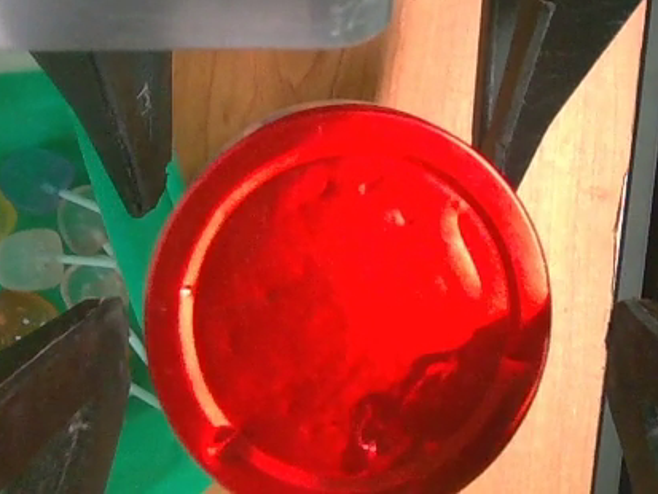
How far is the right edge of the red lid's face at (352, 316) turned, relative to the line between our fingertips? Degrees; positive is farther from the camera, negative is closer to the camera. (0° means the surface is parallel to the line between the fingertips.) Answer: 8
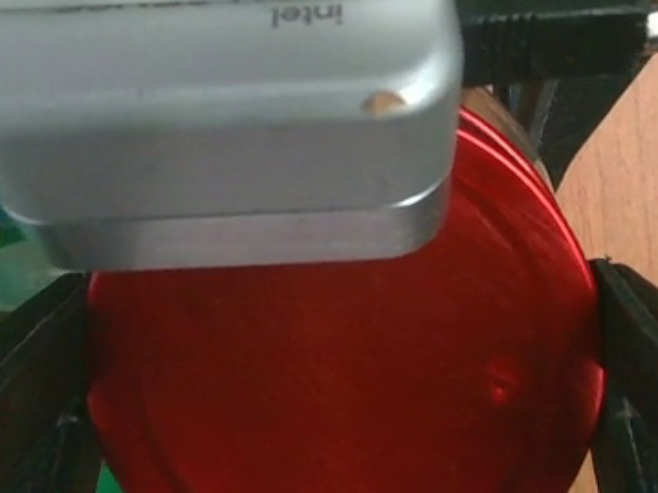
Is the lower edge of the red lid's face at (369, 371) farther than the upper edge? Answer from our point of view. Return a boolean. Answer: true
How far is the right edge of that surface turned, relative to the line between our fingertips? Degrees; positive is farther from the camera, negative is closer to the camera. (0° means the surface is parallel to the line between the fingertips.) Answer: -1
